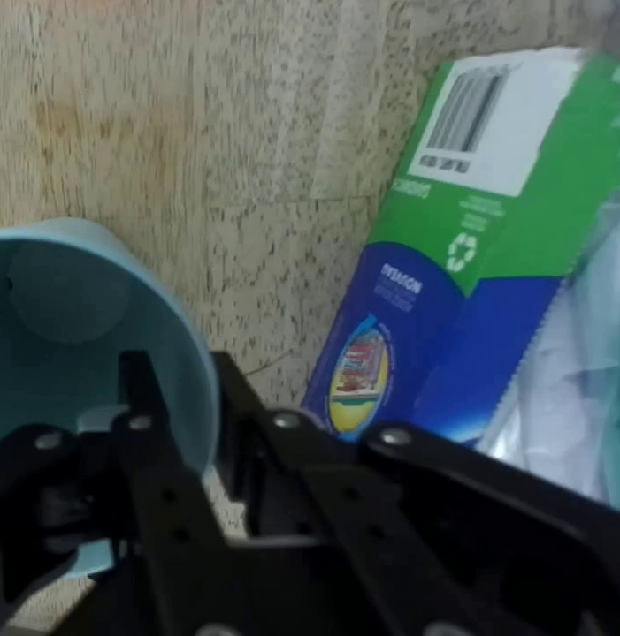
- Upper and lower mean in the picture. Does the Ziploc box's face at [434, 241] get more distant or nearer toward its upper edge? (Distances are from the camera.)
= more distant
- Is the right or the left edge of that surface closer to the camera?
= the right edge
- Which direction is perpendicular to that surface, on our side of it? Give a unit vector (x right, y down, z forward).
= [-0.90, -0.23, -0.37]
